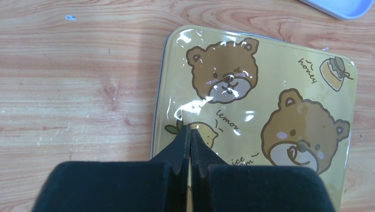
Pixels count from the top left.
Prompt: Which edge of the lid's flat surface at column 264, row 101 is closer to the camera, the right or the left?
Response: left

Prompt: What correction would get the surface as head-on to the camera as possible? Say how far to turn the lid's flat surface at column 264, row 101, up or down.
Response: turn it up by 3 degrees

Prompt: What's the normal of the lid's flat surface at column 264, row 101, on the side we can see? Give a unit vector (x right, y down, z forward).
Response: (0.14, 0.06, -0.99)

